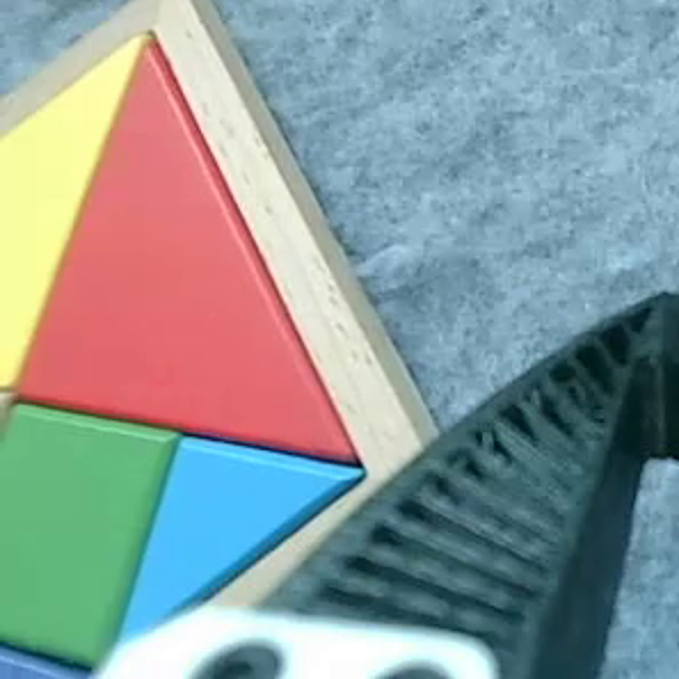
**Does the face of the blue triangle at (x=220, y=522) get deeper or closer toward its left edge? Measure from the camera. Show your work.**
Normal (right, down, forward): (-0.55, -0.18, -0.81)
Result: Deeper

